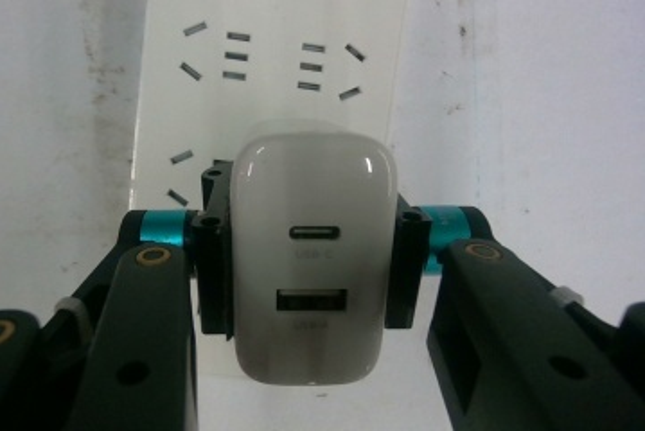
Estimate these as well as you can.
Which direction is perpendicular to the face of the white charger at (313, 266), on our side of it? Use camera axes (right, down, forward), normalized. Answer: x=0.14, y=0.24, z=-0.96
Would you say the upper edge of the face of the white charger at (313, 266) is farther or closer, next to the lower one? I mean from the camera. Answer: Closer
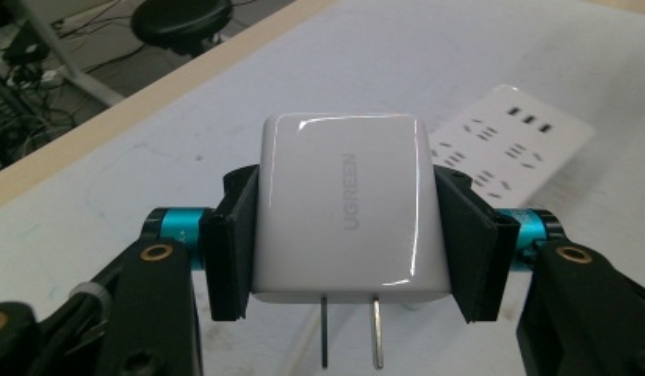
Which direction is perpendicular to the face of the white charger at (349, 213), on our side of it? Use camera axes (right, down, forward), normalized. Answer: x=0.01, y=-0.39, z=-0.92
